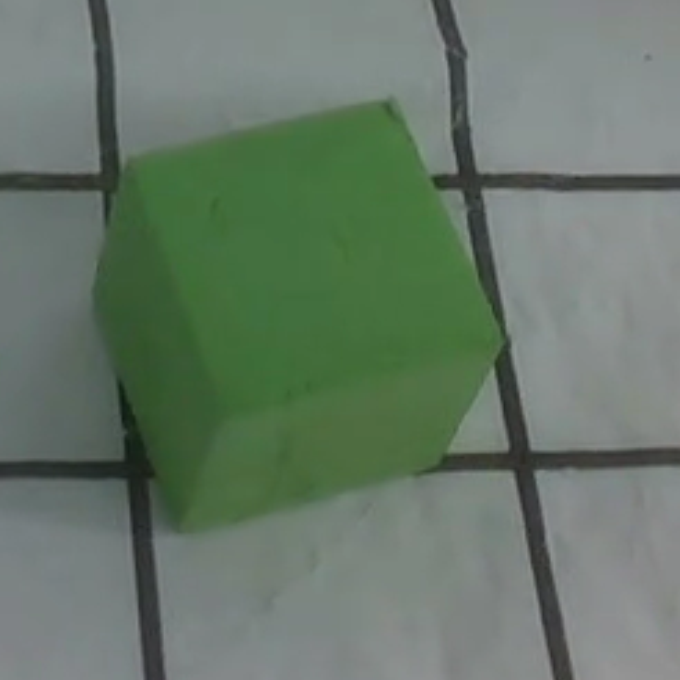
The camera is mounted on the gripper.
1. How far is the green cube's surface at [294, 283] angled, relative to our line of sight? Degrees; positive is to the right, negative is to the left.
12
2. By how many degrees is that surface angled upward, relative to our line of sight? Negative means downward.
27
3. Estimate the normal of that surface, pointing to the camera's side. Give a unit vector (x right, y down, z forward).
(0.20, -0.43, -0.88)
